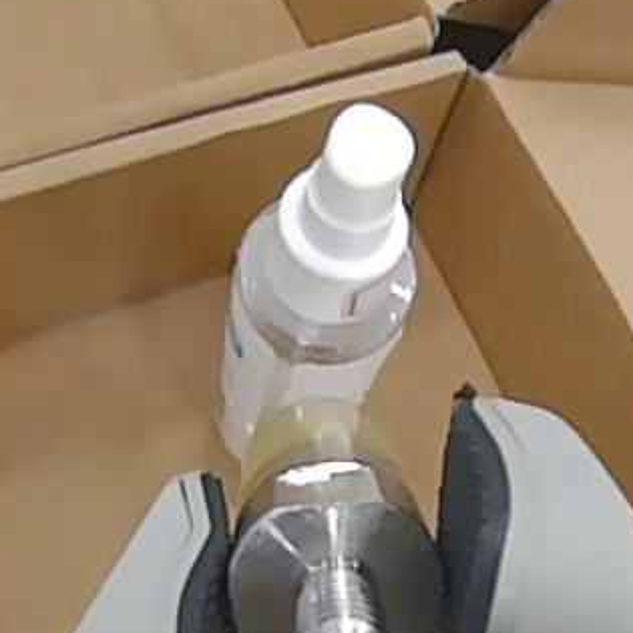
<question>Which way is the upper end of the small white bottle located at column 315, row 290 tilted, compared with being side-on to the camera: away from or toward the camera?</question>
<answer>Toward.</answer>
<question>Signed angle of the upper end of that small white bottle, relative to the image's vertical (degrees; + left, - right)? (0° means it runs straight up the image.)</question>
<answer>-26</answer>
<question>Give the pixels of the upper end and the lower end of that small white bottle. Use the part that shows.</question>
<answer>column 400, row 115 and column 233, row 458</answer>
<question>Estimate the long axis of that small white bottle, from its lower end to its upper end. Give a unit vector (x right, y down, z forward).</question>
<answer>[0.29, -0.55, -0.78]</answer>
